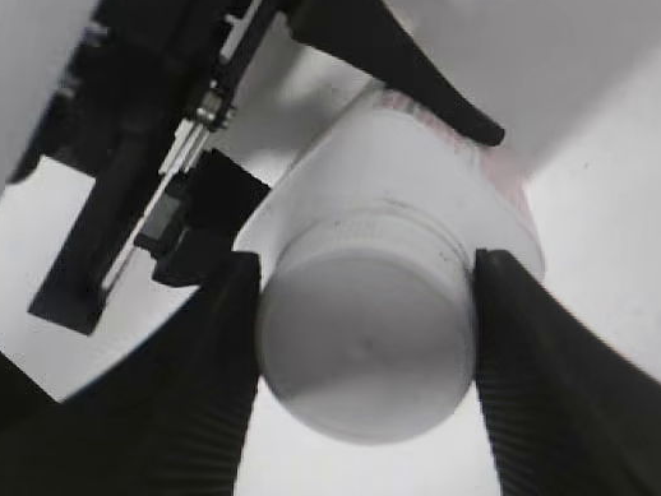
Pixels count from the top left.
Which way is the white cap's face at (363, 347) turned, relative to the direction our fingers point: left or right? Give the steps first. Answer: Normal (right, down, forward): [-0.20, 0.40, -0.89]
Fingers: [0.04, -0.53, 0.85]
Result: Left
